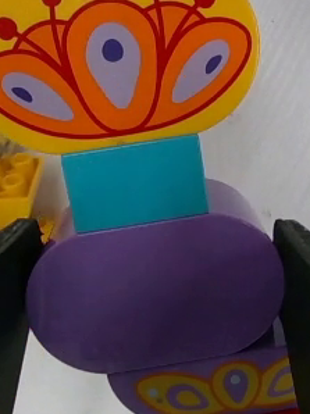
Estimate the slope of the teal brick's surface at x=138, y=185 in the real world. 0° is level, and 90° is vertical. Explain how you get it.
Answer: Normal (right, down, forward): [-0.01, 0.30, -0.95]
Up: [-0.05, 0.23, -0.97]
Result: 5 degrees.
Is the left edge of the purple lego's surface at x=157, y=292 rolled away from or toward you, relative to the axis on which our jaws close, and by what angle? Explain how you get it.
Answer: Normal (right, down, forward): [-0.01, 0.28, -0.96]
Line between the fingertips: [1.00, -0.01, -0.04]
Result: Toward me by 2 degrees.
